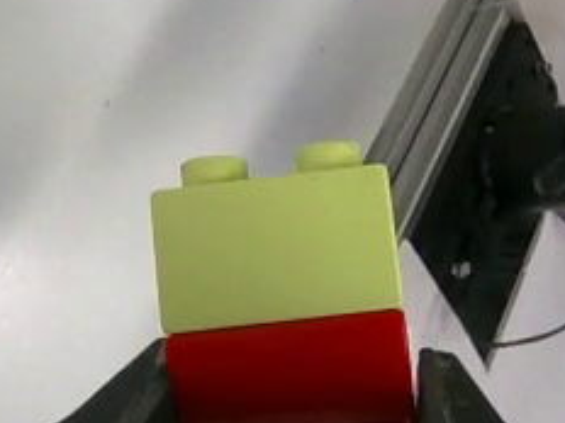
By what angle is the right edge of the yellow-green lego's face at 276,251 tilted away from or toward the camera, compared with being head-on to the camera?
7 degrees toward
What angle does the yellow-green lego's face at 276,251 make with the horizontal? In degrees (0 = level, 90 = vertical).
55 degrees
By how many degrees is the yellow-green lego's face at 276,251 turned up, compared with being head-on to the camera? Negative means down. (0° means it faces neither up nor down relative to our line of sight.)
4
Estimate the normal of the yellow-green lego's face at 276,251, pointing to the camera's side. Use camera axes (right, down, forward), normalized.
x=-0.11, y=-0.12, z=-0.99
